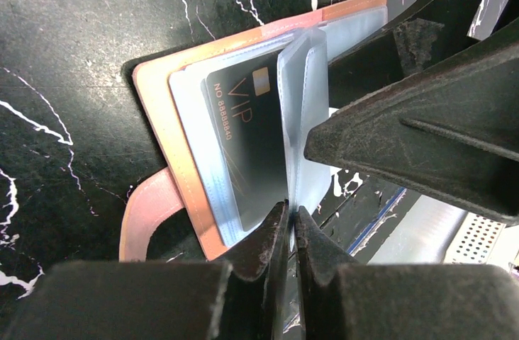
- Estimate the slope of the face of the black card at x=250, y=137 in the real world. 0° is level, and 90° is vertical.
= 1 degree
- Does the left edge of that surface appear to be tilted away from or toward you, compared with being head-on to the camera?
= toward
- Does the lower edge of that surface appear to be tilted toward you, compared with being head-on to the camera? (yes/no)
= no
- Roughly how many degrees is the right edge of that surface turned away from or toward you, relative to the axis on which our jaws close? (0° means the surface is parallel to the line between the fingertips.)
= 47 degrees away
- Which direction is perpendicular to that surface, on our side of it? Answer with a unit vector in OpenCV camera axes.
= [0.66, 0.35, -0.67]
